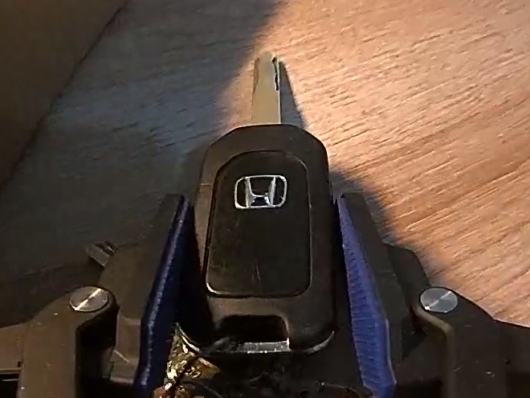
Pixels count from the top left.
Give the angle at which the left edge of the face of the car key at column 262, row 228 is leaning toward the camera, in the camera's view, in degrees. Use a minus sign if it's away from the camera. -4
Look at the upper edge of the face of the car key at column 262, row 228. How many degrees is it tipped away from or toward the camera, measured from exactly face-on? 32 deg away
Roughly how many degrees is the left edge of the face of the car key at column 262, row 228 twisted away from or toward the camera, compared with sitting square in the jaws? 4 deg away
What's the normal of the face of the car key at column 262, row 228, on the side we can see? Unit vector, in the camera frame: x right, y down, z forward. [-0.06, -0.58, -0.81]
